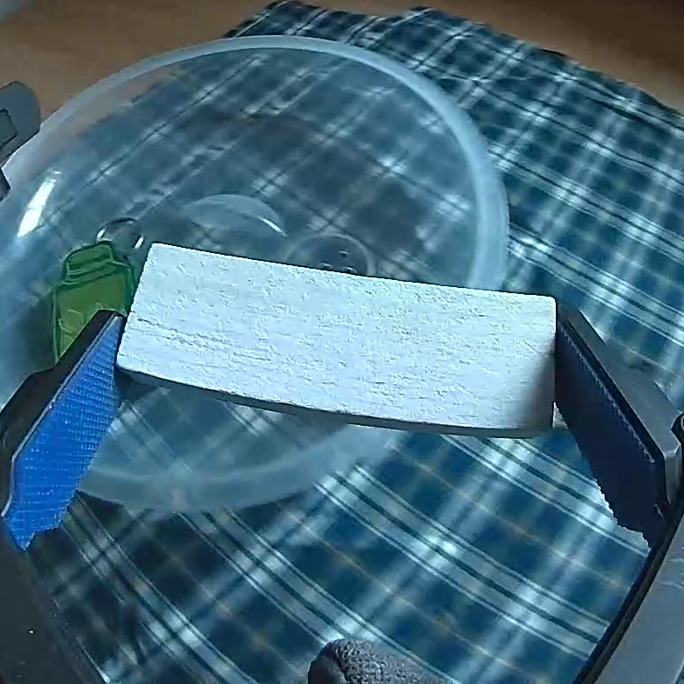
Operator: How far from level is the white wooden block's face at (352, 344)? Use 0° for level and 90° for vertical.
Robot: 10°
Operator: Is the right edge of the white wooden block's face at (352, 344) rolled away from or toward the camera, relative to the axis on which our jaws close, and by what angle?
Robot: away from the camera by 1°
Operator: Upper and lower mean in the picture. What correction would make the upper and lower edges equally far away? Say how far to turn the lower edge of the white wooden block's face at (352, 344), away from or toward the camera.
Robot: turn it away from the camera by 17°
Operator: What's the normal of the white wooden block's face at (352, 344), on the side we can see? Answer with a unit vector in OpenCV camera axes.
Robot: x=0.02, y=-0.30, z=-0.95
